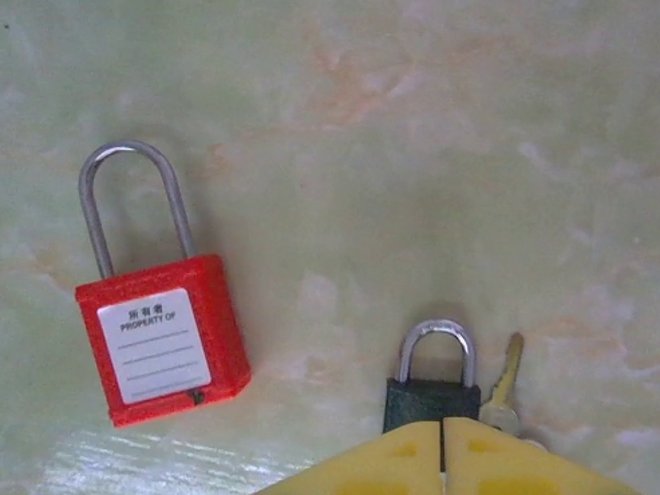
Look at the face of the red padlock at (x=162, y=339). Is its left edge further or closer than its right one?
Further.
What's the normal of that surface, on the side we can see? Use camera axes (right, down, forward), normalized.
x=-0.11, y=0.05, z=-0.99
